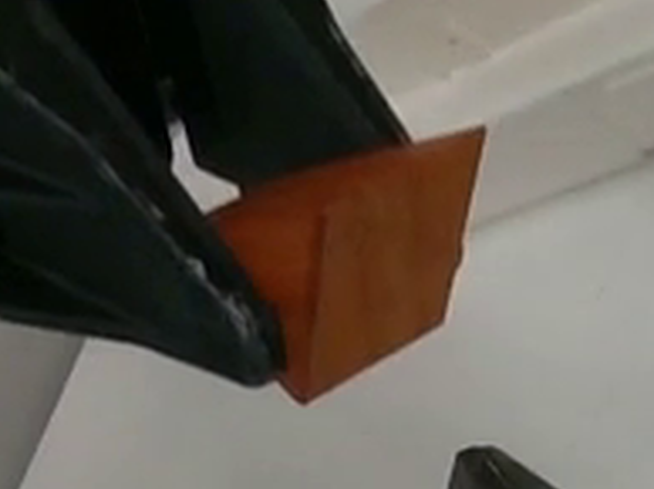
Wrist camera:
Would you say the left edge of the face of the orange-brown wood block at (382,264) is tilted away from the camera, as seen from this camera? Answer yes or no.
No

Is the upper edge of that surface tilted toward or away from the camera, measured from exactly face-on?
Toward

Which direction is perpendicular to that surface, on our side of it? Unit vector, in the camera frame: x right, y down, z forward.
[0.58, 0.43, -0.69]

